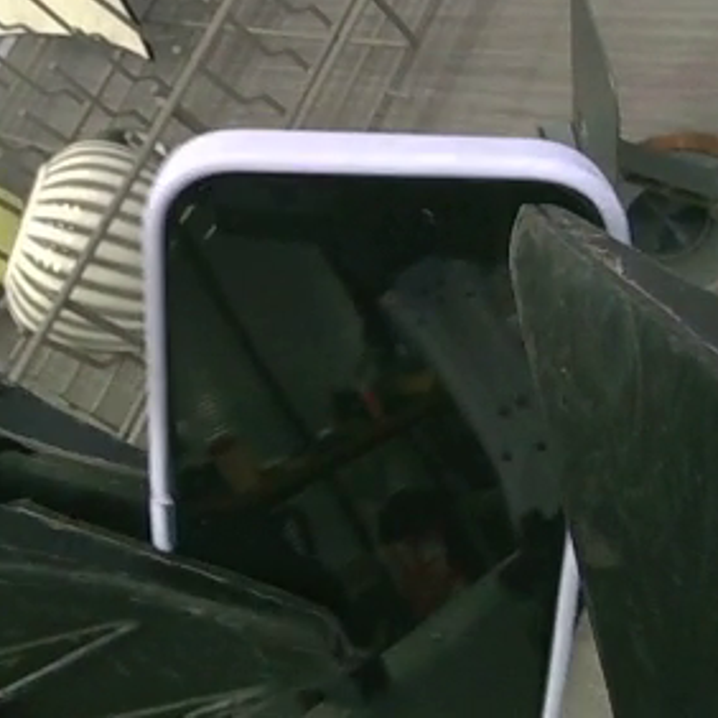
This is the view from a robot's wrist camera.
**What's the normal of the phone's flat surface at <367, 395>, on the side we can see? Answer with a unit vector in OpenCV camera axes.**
(0.03, 0.55, -0.83)

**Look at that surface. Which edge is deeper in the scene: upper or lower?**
Lower

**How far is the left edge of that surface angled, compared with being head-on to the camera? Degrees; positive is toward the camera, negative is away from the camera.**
3

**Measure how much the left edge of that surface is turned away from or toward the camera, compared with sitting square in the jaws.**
3° away

